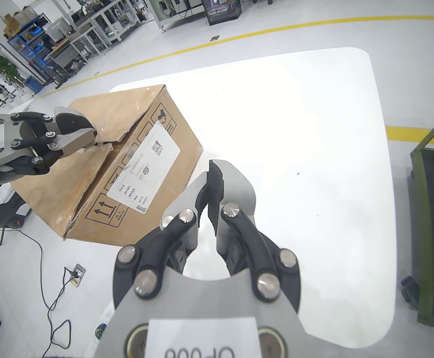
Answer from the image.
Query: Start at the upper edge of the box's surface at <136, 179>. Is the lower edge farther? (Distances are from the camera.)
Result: Yes.
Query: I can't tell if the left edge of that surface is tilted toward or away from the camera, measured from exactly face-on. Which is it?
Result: Toward.
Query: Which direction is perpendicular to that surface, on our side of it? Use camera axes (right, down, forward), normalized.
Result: x=0.86, y=0.18, z=-0.47
